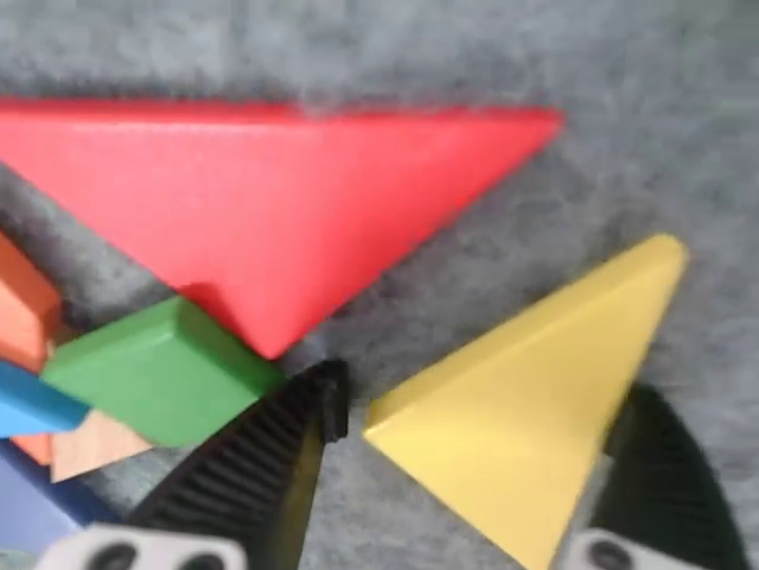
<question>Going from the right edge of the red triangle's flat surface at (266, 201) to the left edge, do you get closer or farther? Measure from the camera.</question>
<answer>farther</answer>
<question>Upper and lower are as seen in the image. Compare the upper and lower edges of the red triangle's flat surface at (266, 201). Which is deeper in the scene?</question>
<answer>lower</answer>
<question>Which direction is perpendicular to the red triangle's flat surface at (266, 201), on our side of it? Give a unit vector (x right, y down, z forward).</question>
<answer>(-0.09, 0.57, -0.82)</answer>
